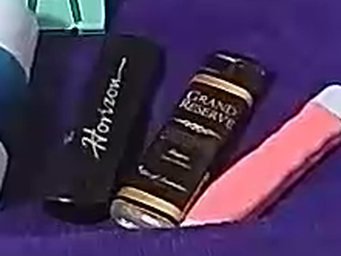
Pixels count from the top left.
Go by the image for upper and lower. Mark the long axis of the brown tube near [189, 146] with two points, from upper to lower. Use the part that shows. [246, 56] and [132, 237]
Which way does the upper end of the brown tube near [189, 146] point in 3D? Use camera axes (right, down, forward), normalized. x=0.45, y=-0.68, z=0.58
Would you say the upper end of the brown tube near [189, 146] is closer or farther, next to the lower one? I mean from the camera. farther
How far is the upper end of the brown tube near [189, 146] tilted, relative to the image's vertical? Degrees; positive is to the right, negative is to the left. 32
